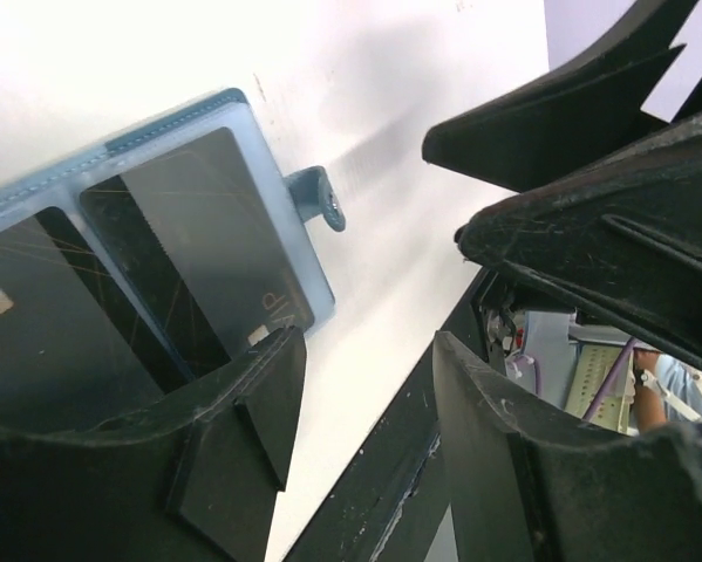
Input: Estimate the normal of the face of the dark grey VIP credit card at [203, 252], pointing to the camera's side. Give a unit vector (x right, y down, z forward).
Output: [0.80, 0.01, -0.59]
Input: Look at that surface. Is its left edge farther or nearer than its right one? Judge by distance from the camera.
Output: nearer
